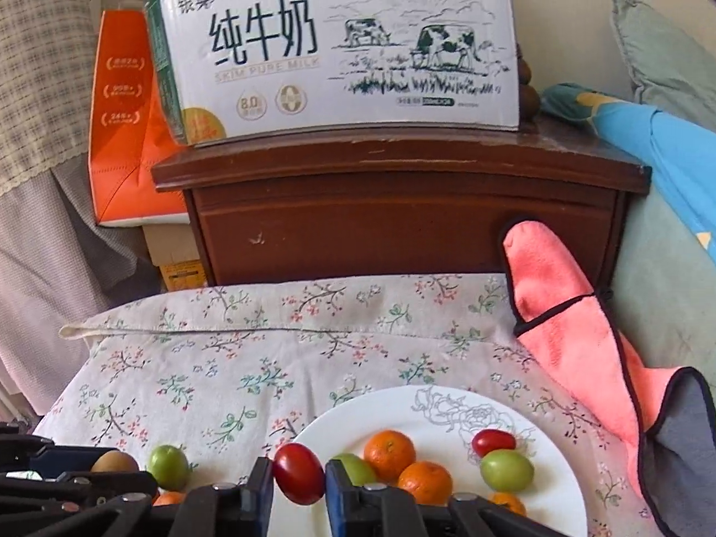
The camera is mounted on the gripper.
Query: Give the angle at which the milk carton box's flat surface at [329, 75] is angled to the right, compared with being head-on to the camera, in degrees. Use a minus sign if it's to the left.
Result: -7
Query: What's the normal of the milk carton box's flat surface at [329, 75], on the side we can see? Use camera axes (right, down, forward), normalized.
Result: [-0.07, 0.41, -0.91]
